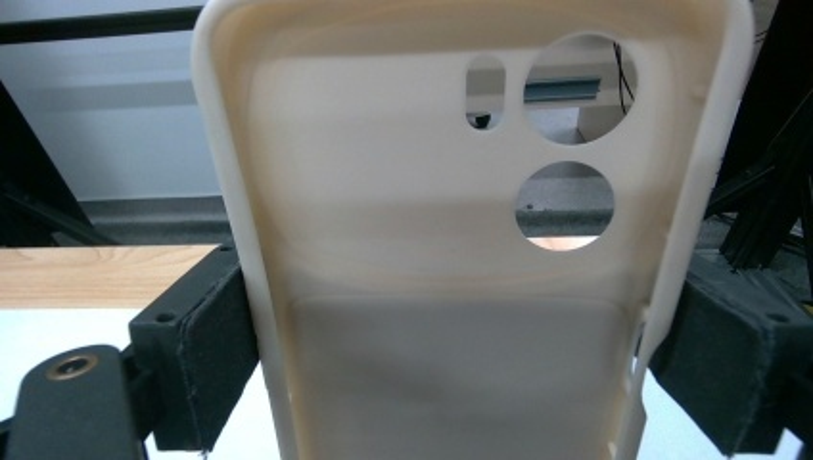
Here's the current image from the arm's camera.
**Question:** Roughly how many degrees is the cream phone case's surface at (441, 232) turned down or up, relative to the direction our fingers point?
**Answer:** 4 degrees down.

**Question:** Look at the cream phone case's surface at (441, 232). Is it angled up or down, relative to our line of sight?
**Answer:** Down.

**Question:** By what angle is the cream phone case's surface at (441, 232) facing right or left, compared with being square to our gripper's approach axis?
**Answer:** 2 degrees left.

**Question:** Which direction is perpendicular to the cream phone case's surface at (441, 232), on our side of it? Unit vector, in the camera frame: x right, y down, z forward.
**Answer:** [-0.04, 0.37, -0.93]

